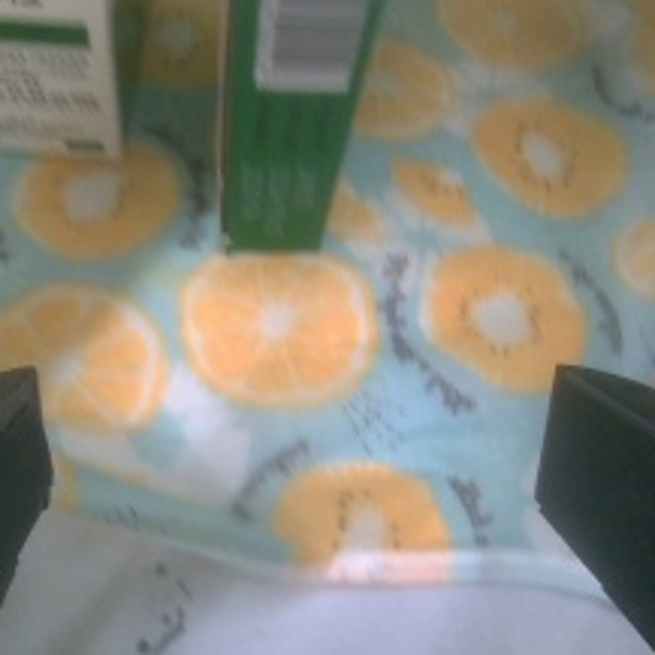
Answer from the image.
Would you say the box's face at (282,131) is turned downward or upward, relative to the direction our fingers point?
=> downward
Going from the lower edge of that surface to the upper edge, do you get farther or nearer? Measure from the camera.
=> nearer
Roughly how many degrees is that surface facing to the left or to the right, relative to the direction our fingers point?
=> 1 degree to the left
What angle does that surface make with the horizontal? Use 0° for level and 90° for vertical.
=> 83 degrees
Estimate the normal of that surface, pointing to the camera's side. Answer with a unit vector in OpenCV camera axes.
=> (0.07, 0.83, -0.56)
